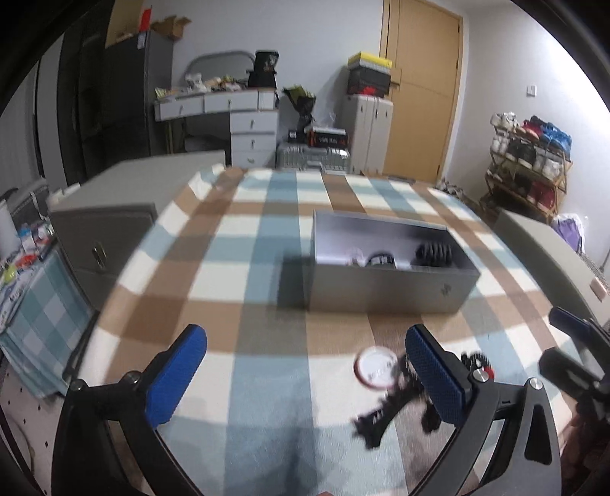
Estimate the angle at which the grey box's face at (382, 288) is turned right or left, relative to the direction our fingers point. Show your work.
Normal (right, down, forward): x=-0.02, y=0.56, z=-0.83
Fingers: x=-0.01, y=-0.21, z=0.98
Result: 1 deg left
